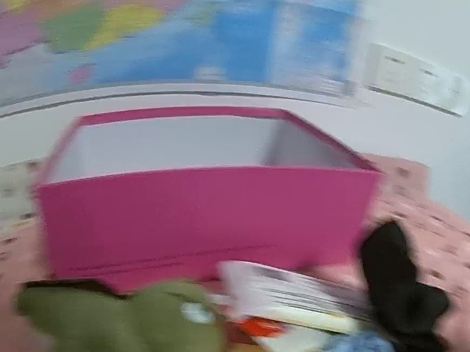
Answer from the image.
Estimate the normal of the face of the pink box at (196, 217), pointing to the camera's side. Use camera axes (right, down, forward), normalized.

(0.27, 0.39, -0.88)

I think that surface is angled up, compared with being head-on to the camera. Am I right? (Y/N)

N

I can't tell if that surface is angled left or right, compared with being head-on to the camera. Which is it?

Right.

